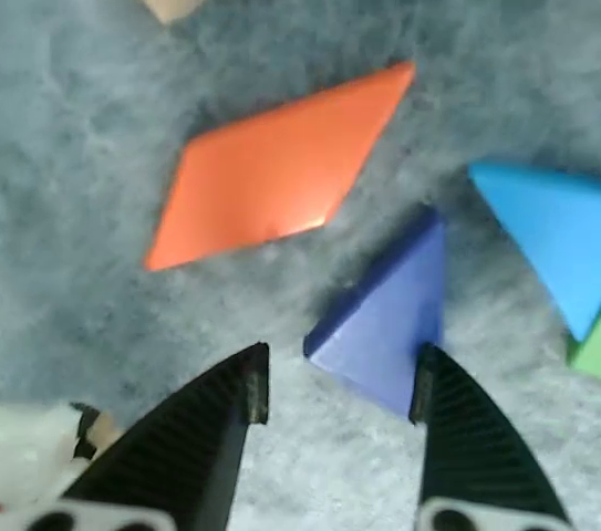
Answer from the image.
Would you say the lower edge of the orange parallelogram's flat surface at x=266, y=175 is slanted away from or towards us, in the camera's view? Away.
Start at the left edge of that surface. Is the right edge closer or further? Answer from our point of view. Closer.
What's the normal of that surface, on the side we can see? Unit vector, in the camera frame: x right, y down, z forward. [-0.14, 0.51, -0.85]
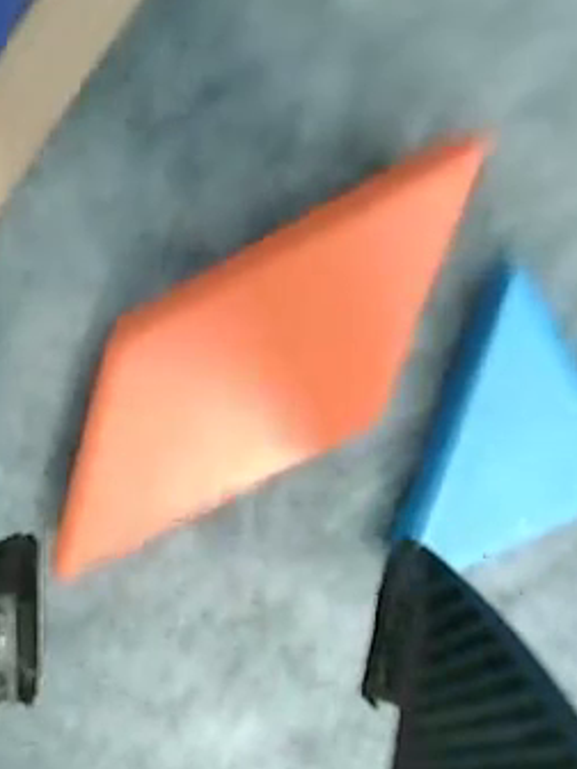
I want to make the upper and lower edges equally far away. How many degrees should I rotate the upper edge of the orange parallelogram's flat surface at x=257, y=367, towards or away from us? Turn it away from us by 25°.
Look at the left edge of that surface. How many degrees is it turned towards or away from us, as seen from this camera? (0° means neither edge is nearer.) Towards by 6°.
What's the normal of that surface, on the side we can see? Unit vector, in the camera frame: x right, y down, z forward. [0.12, 0.44, -0.89]
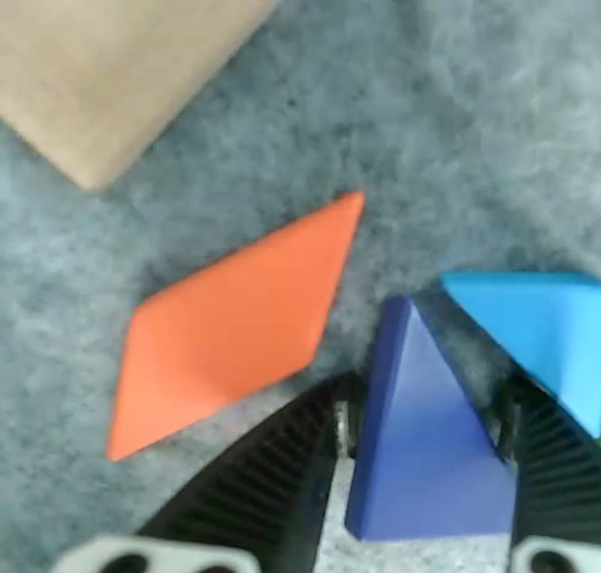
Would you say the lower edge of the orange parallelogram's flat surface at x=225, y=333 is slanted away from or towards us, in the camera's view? Away.
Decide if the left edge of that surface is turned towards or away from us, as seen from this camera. Away.
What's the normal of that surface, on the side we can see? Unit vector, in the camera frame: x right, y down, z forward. [-0.12, 0.37, -0.92]
